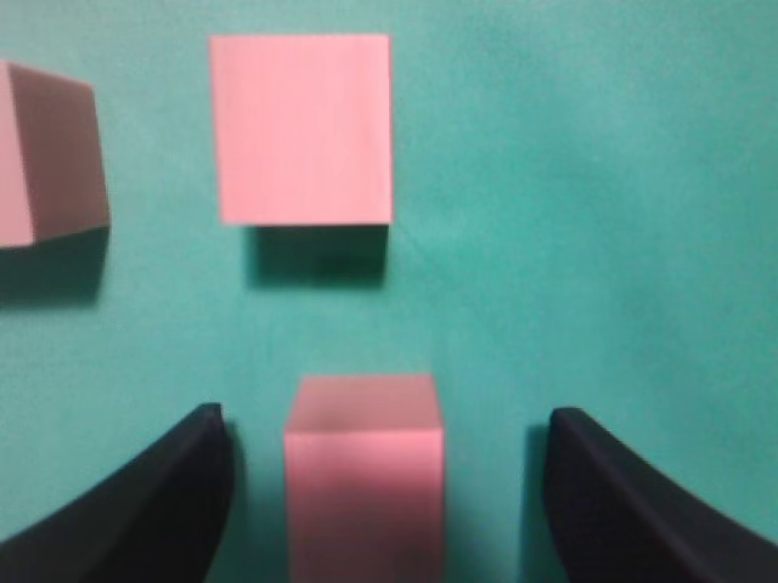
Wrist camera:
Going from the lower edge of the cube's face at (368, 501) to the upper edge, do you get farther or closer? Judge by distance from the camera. closer
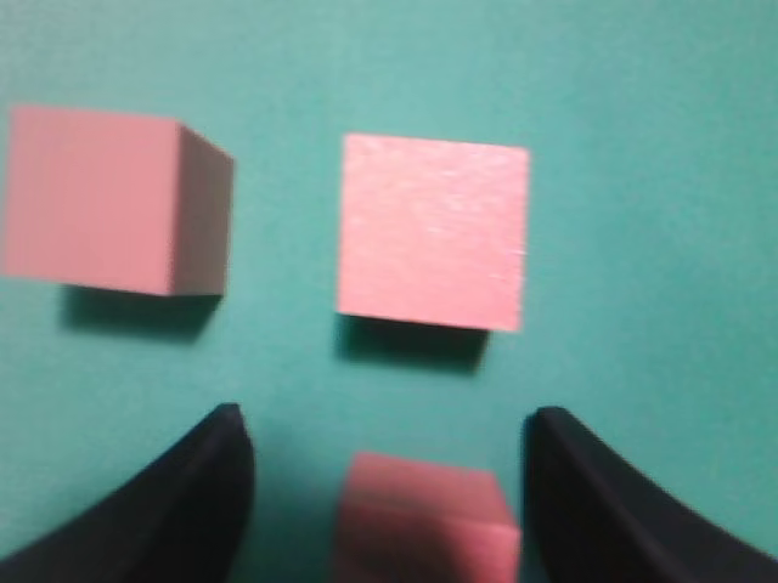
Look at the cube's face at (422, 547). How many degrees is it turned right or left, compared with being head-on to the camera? 2° left
